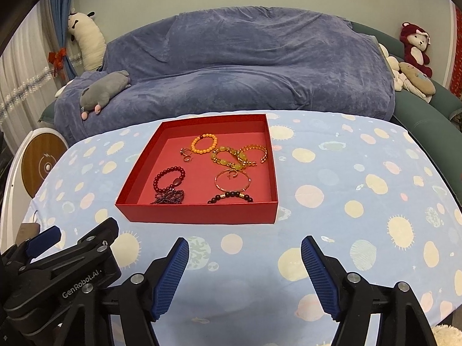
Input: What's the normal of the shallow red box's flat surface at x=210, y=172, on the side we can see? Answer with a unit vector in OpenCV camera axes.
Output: (-0.10, -0.72, -0.69)
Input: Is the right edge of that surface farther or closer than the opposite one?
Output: closer
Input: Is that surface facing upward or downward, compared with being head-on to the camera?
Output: upward
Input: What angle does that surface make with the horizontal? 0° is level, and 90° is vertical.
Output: 1 degree
